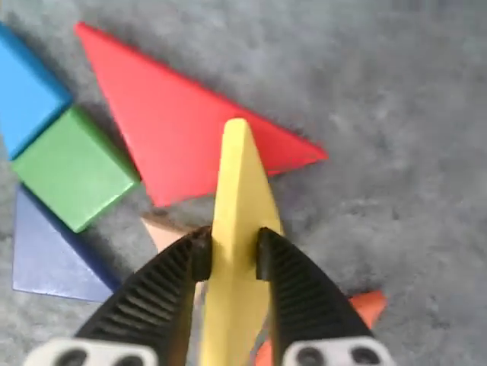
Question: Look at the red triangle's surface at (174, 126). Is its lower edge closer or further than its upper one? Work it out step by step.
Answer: Normal (right, down, forward): (-0.02, 0.37, -0.93)
Result: Further.

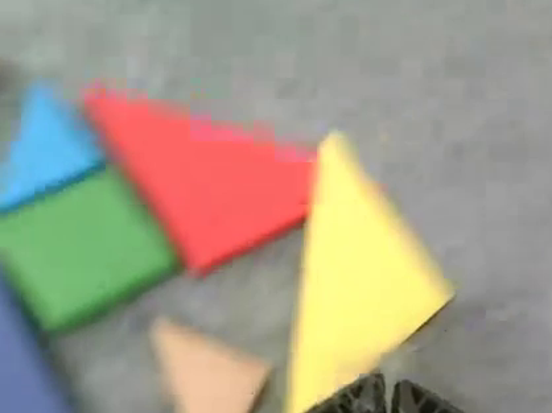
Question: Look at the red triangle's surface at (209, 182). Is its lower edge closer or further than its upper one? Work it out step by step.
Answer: Normal (right, down, forward): (0.14, -0.48, -0.86)
Result: Closer.

